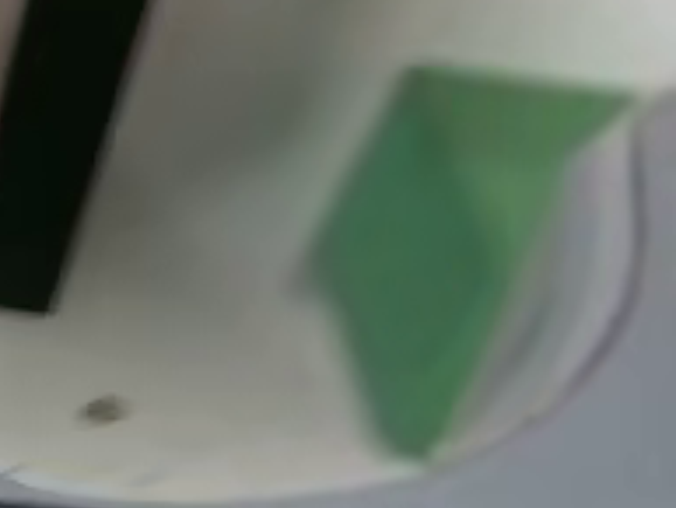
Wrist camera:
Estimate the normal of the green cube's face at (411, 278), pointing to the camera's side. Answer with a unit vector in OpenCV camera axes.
x=-0.93, y=-0.02, z=-0.36
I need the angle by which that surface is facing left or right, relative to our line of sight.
67° left
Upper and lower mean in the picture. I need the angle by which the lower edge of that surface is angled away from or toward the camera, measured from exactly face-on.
3° toward
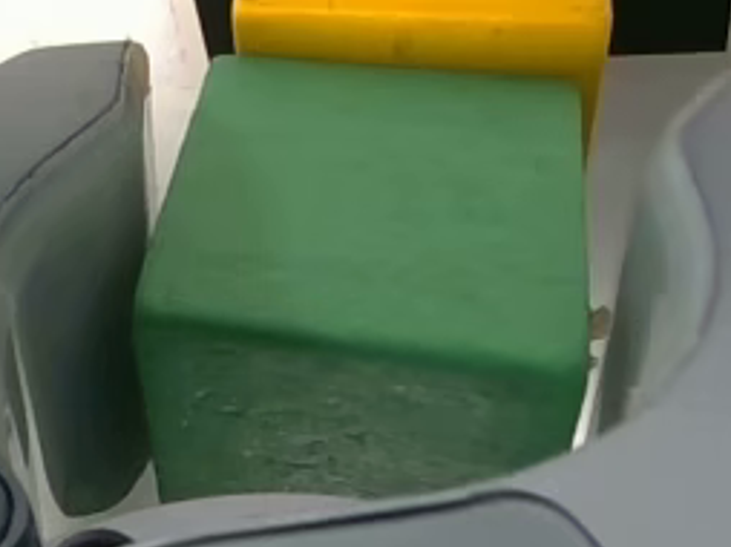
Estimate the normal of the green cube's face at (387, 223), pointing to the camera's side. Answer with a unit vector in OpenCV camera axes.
x=-0.01, y=-0.61, z=-0.79
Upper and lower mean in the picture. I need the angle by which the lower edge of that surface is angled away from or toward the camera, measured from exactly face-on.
40° toward
